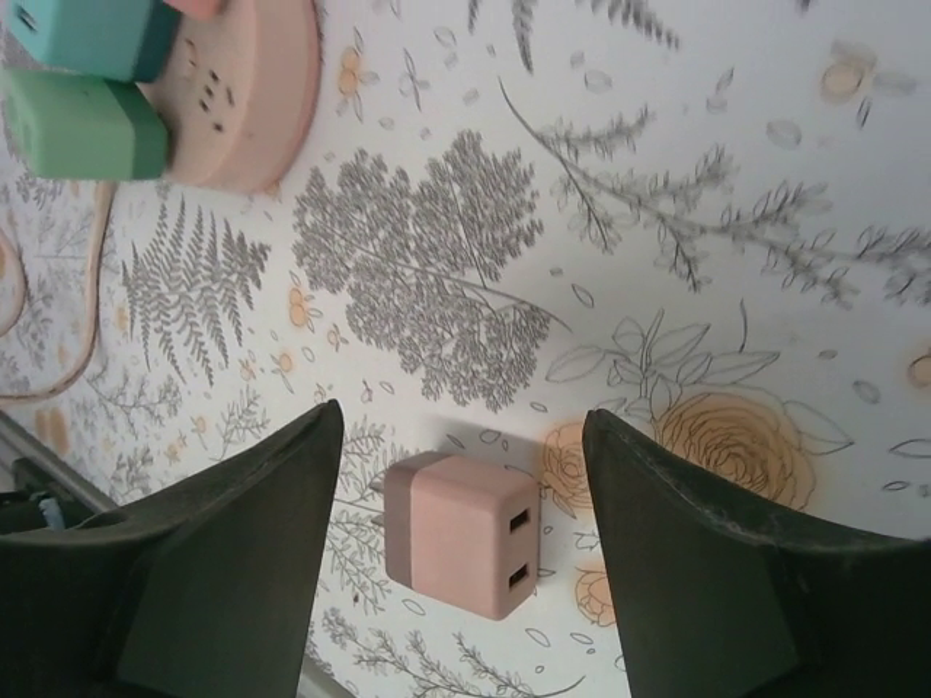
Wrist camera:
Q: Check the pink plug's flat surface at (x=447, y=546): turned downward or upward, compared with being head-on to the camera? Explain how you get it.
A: Normal (right, down, forward): [-0.57, 0.10, -0.82]
Result: Down
